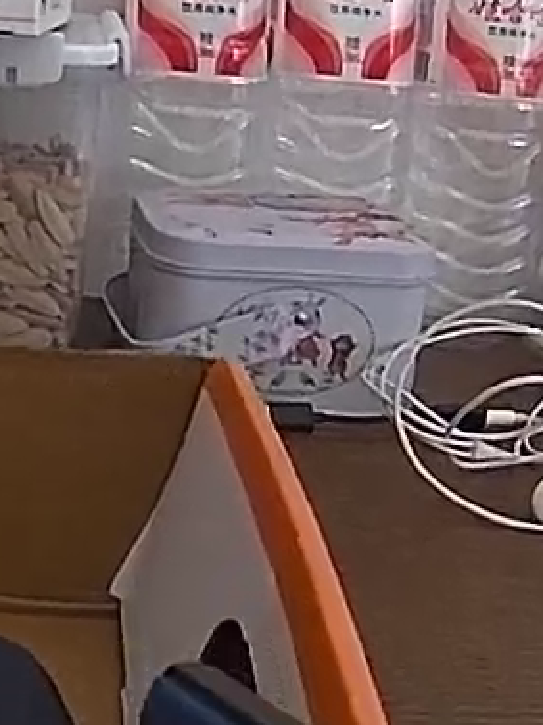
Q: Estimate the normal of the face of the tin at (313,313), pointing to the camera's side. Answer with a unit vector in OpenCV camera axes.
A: [0.29, 0.23, -0.93]
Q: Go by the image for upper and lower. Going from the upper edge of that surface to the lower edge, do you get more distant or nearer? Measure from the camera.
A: more distant
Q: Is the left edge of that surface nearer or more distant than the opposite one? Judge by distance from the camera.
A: nearer
